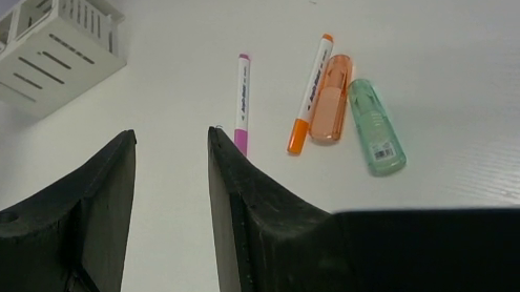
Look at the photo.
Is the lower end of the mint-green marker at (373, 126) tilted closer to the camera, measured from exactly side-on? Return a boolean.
true
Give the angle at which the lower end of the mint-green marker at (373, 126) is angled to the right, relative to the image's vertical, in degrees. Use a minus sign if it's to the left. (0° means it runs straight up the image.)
20
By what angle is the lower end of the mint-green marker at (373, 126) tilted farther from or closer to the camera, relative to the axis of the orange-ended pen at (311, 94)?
closer by 6°
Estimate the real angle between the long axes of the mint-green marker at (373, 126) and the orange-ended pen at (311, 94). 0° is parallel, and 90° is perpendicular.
29°
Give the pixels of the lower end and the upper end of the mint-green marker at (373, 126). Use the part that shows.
(390, 174) and (355, 80)
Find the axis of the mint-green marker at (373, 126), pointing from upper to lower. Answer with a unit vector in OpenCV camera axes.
(0.14, 0.86, -0.48)
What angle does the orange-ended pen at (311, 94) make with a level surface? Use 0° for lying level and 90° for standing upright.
2°
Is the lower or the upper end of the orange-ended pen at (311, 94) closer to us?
lower
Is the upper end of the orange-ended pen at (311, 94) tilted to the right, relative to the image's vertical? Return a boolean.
true
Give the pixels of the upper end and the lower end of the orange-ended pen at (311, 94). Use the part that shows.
(329, 34) and (293, 153)
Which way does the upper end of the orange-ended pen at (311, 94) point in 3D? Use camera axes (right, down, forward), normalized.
(0.32, -0.91, 0.27)
